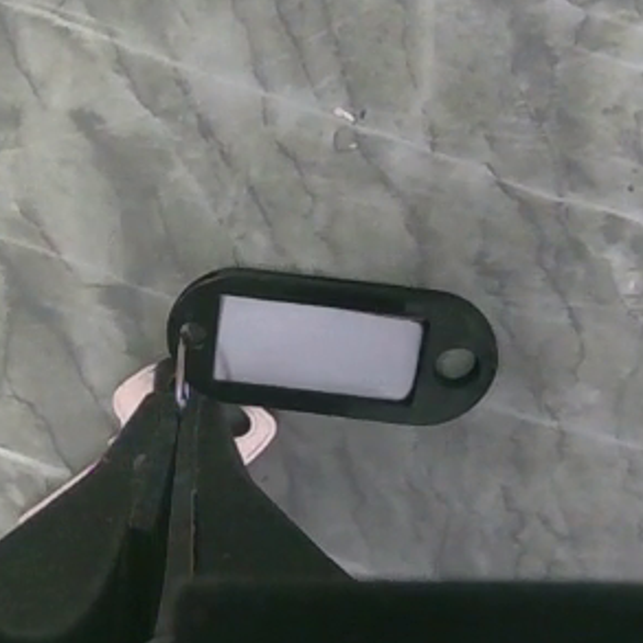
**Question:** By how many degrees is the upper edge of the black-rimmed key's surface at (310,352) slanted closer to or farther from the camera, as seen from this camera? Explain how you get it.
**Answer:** Normal (right, down, forward): [-0.06, 0.37, -0.93]
Result: 23° closer to the camera.

